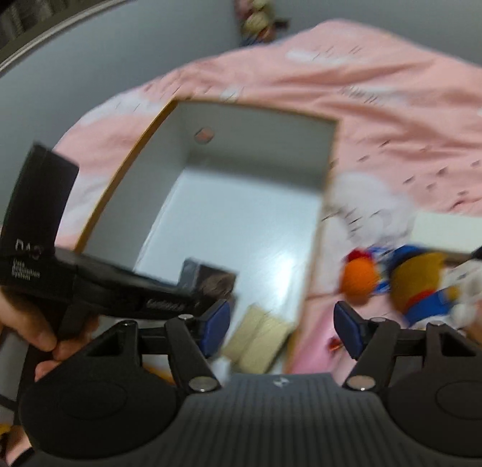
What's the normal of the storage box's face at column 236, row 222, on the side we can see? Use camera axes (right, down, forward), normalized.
[-0.10, -0.45, -0.89]
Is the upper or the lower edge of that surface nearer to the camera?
lower
